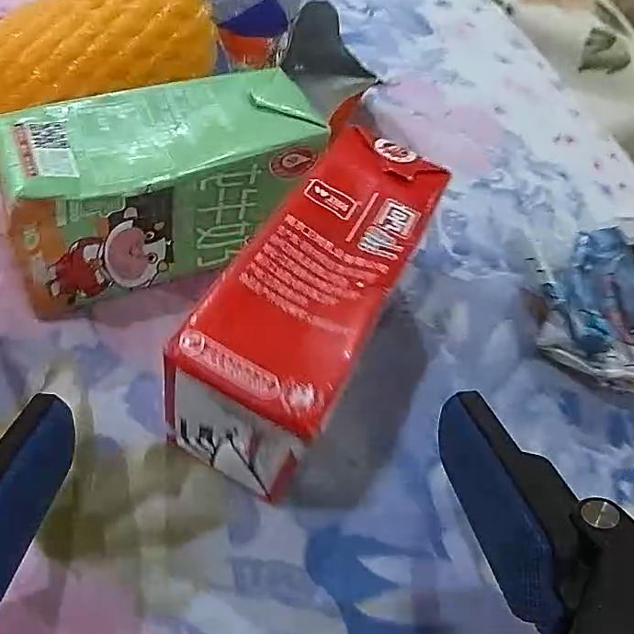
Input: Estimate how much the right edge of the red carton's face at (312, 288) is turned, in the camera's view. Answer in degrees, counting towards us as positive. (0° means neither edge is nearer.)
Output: -16
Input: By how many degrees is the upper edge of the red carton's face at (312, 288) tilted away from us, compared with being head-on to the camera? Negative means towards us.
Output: 34
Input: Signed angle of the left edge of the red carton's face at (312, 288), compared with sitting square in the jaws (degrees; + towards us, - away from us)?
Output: 8
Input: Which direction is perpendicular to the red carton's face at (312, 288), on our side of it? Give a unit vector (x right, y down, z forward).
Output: (0.25, -0.50, -0.83)
